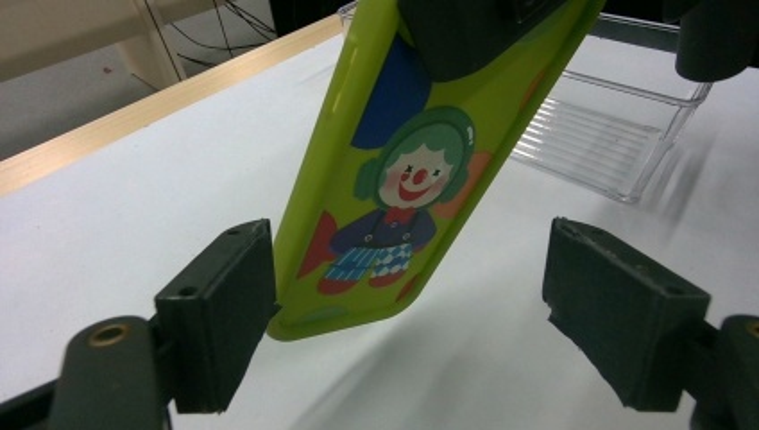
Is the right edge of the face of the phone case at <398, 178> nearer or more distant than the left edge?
more distant

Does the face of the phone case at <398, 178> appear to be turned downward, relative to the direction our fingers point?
yes

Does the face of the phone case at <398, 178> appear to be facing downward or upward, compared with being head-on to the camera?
down

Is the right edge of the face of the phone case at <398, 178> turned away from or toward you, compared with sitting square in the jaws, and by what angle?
30° away

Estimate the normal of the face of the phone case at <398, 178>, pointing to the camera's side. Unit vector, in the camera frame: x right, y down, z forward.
x=0.50, y=0.62, z=-0.60

